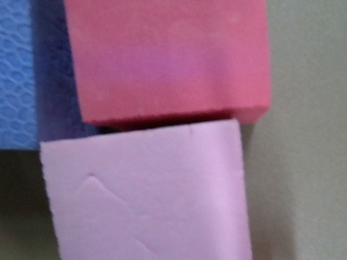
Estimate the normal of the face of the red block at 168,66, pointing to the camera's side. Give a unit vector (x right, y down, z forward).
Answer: [-0.14, -0.08, -0.99]
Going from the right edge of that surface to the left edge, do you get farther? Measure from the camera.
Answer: Yes
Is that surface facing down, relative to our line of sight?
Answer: No
